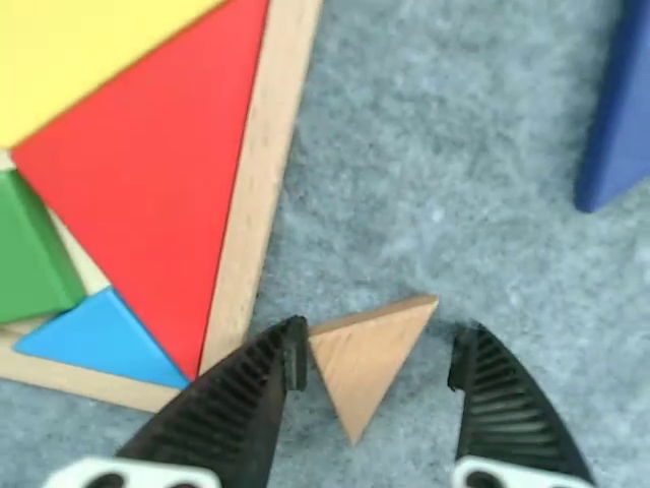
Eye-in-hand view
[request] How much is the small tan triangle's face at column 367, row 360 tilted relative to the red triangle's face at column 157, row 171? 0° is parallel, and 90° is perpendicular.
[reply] 2°
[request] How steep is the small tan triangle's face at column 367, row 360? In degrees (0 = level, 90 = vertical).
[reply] 3°
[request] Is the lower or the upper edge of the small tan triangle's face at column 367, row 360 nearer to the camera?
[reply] the upper edge
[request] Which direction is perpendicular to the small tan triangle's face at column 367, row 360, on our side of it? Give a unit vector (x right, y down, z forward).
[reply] (-0.02, 0.35, -0.94)
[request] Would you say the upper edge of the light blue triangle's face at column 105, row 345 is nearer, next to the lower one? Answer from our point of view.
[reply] yes
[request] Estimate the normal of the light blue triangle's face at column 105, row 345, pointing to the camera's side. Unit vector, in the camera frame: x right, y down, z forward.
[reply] (-0.04, 0.34, -0.94)
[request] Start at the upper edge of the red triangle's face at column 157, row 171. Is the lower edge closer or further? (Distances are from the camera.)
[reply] further
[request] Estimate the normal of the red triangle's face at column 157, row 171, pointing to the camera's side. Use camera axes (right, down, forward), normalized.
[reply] (-0.03, 0.33, -0.94)
